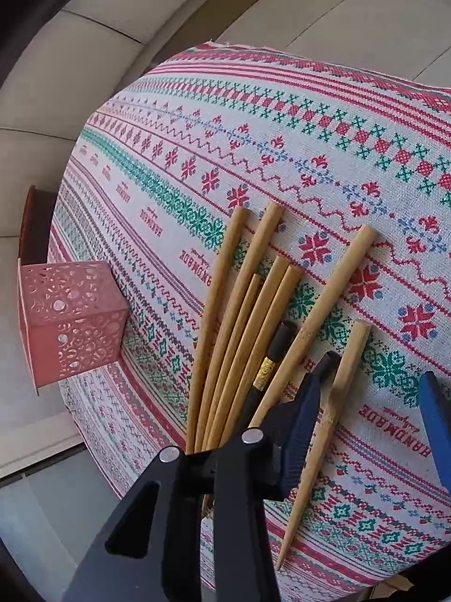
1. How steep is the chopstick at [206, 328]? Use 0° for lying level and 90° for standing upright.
2°
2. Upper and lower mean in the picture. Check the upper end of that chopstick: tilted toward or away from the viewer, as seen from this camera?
Toward the viewer
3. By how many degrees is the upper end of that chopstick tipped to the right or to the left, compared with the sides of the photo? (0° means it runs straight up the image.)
12° to the right
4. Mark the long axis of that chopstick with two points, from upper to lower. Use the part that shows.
[242, 207] and [191, 453]
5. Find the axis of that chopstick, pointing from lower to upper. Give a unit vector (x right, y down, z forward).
x=0.25, y=-0.92, z=-0.30
